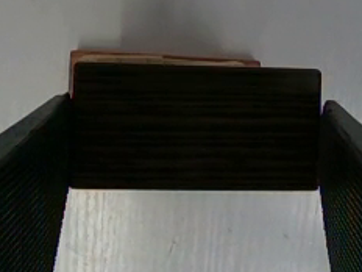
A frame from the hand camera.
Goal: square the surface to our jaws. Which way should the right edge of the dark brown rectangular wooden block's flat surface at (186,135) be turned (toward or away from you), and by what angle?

Turn it toward me by 8°

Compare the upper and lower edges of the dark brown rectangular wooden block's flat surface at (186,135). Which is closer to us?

Upper

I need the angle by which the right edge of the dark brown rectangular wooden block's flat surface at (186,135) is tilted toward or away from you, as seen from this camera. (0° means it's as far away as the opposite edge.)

Away by 4°

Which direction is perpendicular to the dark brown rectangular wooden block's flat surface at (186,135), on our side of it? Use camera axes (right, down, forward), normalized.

(0.07, 0.15, -0.99)

